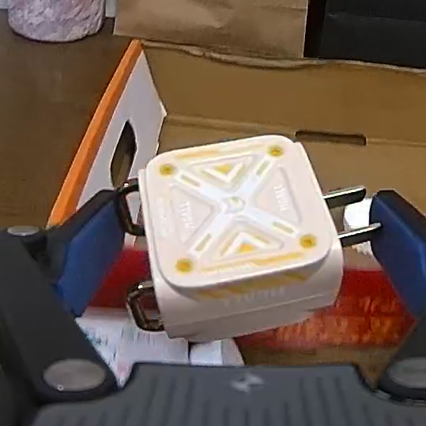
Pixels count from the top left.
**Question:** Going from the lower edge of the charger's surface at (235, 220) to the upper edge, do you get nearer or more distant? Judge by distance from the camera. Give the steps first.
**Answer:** Normal (right, down, forward): [-0.06, -0.57, -0.82]
Result: More distant.

